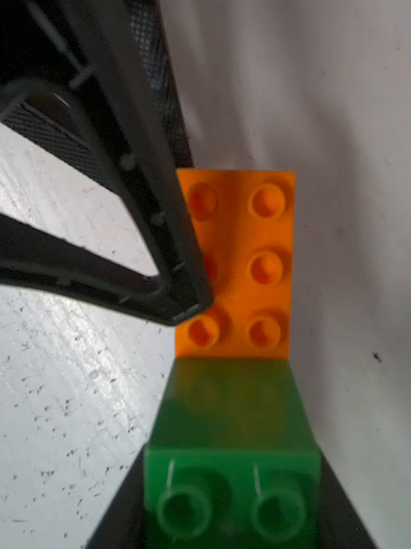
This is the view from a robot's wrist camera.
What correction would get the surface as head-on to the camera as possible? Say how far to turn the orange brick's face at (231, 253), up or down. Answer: Turn it up by 7 degrees
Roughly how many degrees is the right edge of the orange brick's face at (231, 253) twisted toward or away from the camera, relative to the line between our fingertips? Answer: Away from the camera by 1 degree
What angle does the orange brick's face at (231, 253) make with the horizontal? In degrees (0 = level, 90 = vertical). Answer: 5 degrees
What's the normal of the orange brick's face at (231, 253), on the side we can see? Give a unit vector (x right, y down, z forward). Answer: x=-0.04, y=0.17, z=-0.98
